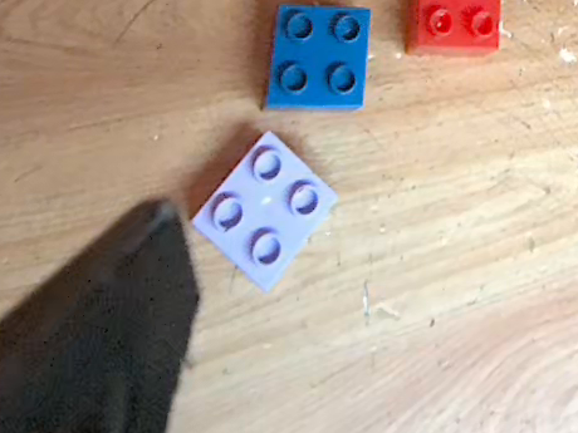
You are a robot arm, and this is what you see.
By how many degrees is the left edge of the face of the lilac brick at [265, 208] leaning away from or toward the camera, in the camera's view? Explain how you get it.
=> Normal (right, down, forward): [0.10, 0.01, -0.99]
Result: Toward the camera by 4 deg.
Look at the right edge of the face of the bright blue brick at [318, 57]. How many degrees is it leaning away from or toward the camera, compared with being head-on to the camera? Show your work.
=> Normal (right, down, forward): [0.03, 0.04, -1.00]
Result: Away from the camera by 3 deg.
